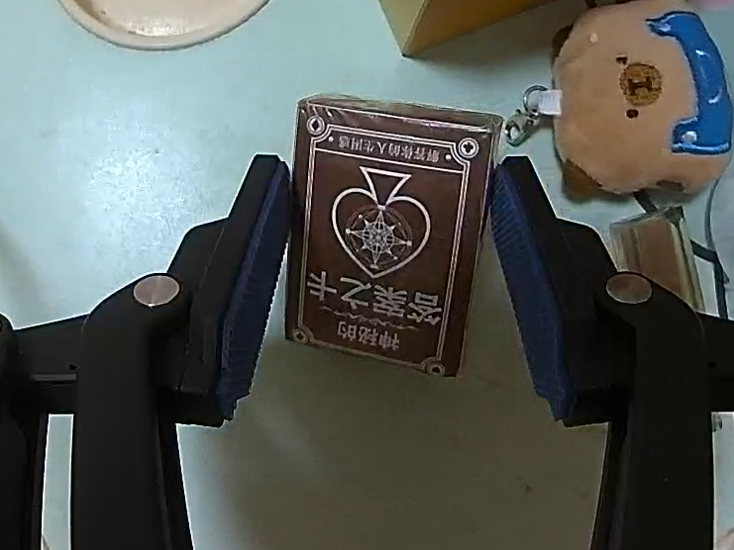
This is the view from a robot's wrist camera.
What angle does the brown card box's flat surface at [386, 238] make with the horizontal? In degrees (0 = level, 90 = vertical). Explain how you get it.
Normal (right, down, forward): x=-0.23, y=0.24, z=-0.94
Up: x=0.09, y=0.04, z=-1.00
Result: 22 deg.

